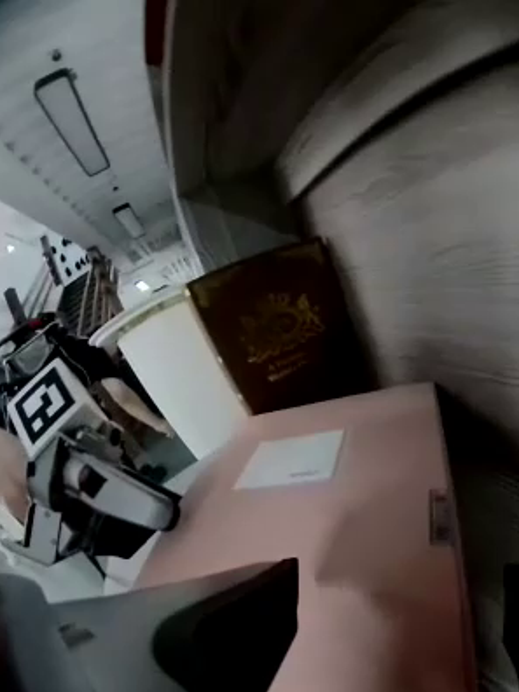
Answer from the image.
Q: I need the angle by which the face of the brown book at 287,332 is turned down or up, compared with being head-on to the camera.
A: down by 3 degrees
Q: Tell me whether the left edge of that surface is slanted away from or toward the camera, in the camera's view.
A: toward
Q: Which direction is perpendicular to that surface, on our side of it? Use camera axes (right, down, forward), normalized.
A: x=0.13, y=0.09, z=-0.99
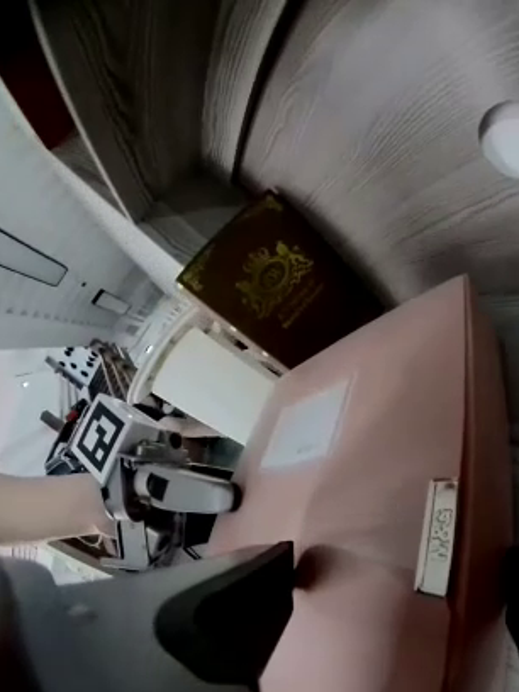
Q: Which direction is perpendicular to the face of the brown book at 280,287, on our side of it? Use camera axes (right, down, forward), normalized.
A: x=0.09, y=0.02, z=-1.00
